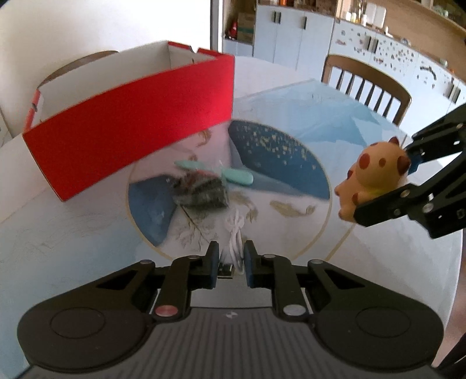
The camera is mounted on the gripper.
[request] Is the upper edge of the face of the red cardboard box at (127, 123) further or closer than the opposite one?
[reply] Closer
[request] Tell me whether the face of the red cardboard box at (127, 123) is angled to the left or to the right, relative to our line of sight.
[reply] To the right
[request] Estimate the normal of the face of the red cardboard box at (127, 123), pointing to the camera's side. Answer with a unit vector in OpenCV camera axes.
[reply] x=0.64, y=0.62, z=-0.45
